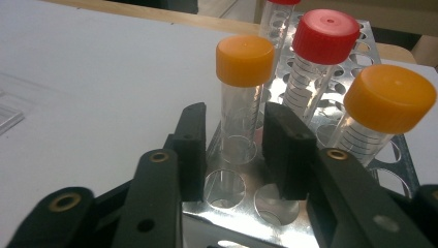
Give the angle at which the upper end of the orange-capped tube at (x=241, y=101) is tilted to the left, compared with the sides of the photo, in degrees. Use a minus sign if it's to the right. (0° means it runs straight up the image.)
-5
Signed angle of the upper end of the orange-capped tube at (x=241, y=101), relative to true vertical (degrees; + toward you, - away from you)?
-1
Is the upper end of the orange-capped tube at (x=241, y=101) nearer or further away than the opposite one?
Nearer.
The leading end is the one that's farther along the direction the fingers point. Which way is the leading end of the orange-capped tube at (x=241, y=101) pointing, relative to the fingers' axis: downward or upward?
Down.
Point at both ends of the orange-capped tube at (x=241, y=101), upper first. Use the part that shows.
(x=247, y=35) and (x=235, y=164)
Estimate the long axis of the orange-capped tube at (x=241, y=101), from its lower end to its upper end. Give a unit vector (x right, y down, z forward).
(0.00, -0.70, -0.72)
